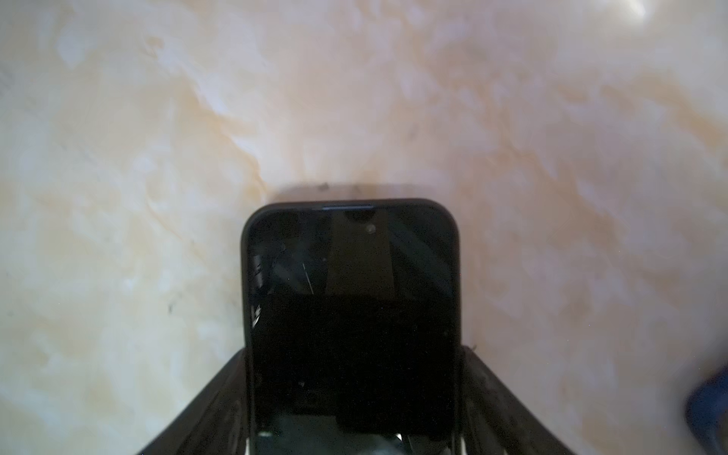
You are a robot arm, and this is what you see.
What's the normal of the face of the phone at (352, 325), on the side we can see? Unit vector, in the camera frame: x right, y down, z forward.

(0.04, 0.06, -1.00)

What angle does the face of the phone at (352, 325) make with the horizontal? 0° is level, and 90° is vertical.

1°

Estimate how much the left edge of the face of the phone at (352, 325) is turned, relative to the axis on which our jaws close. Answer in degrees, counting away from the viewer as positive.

1

